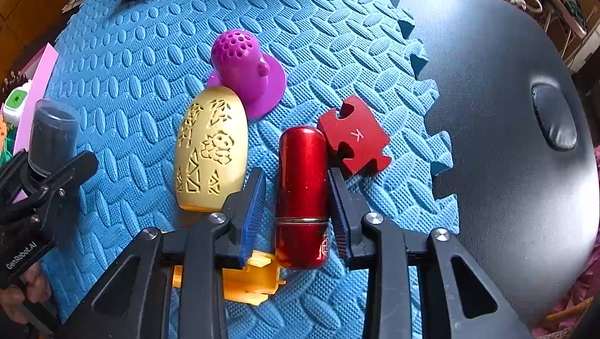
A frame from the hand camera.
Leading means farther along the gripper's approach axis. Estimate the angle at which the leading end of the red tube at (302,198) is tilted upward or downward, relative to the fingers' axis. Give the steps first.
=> Ends: upper (303,125); lower (301,269)
Axis, lower to upper (right, down, forward): x=0.01, y=-0.98, z=0.19
Fingers: x=-0.02, y=-0.48, z=0.88
Result: 50° upward
